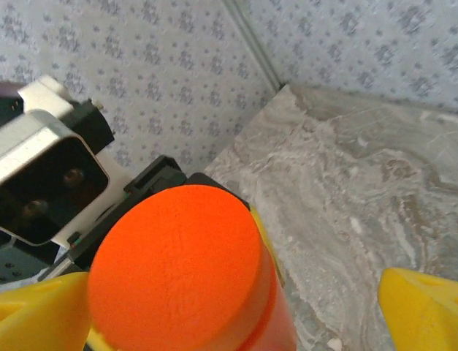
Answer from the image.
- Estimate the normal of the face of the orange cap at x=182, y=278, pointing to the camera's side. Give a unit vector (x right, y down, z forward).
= [-0.23, -0.63, -0.74]
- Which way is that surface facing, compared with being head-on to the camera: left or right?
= Left
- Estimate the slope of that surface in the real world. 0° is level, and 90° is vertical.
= 20 degrees
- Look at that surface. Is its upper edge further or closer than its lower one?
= Further
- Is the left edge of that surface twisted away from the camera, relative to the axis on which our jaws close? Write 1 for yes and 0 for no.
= 1
